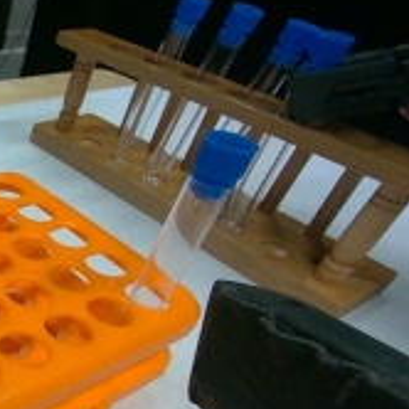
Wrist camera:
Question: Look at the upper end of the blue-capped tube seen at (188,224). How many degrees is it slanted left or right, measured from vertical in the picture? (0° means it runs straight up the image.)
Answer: right by 28°

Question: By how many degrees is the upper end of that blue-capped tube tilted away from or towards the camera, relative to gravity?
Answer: towards by 4°

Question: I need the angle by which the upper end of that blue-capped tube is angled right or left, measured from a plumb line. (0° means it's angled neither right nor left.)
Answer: 0°

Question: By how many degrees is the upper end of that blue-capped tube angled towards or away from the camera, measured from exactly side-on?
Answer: towards by 31°

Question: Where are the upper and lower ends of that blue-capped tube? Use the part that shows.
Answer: (236,133) and (145,307)

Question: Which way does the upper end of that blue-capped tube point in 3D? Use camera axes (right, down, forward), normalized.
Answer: (0.36, -0.80, -0.48)

